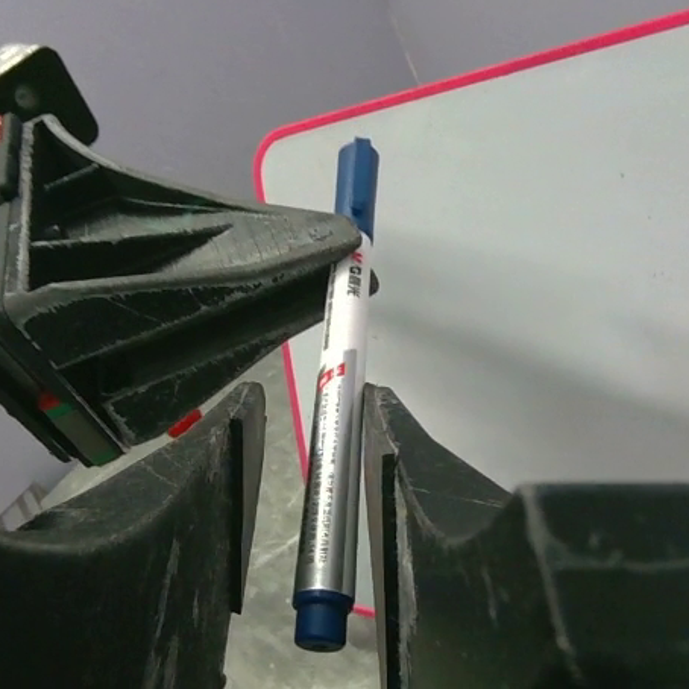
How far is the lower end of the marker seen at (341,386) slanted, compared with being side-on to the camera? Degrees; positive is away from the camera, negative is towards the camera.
-41
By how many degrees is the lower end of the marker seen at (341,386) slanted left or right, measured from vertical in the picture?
5 deg left
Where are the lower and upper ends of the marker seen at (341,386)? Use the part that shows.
(317,651) and (364,138)
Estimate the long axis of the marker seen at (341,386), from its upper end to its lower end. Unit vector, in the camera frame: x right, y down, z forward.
x=-0.07, y=0.78, z=-0.63
